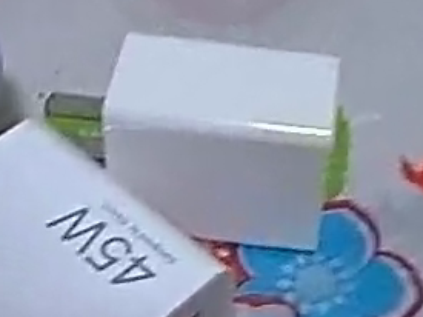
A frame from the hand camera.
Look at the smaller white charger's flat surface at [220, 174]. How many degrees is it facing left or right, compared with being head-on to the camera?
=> 7 degrees left
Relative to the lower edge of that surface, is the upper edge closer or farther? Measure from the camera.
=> closer
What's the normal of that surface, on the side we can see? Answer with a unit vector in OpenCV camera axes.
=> x=-0.10, y=0.68, z=-0.72
